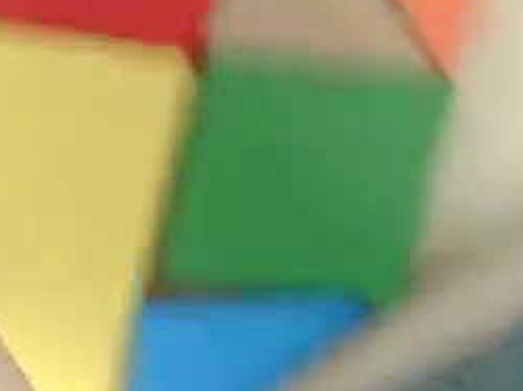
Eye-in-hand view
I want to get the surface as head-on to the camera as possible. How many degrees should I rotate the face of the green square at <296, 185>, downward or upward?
Turn it downward by 1 degree.
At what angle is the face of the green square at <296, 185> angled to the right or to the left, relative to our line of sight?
To the right by 9 degrees.
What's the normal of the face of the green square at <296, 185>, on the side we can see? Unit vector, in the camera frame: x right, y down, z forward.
[0.12, -0.01, -0.99]
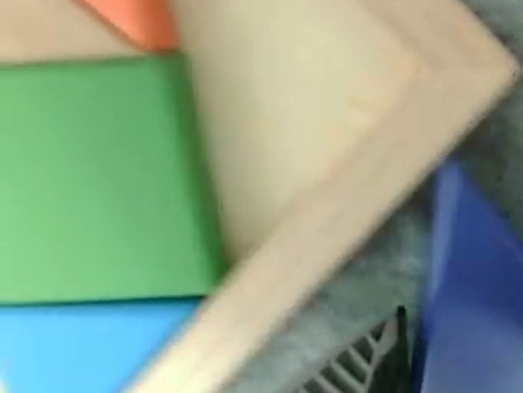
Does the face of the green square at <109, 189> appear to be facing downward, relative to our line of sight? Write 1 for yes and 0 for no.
1
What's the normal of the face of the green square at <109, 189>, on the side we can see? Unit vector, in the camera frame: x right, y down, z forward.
[-0.27, 0.34, -0.90]
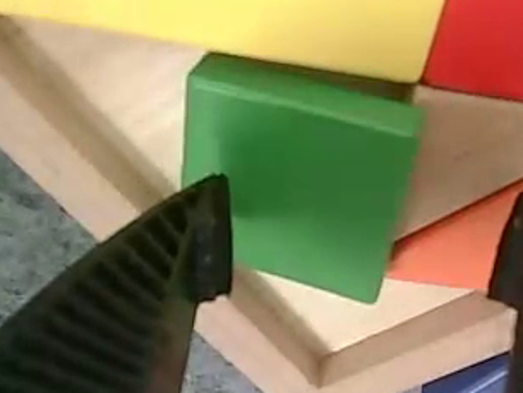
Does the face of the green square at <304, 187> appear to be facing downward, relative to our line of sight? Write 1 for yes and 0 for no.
1
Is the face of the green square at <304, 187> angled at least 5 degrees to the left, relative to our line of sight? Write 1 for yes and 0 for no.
1
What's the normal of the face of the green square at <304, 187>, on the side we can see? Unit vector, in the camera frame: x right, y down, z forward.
[-0.22, 0.63, -0.75]
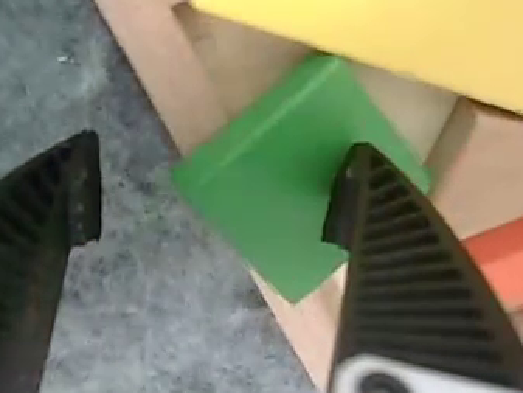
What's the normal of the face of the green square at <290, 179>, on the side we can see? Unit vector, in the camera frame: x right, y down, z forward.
[0.33, 0.53, -0.78]
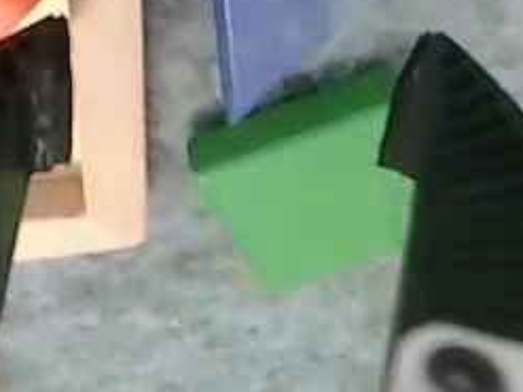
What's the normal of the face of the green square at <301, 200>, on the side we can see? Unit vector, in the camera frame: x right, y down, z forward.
[0.17, 0.77, -0.62]
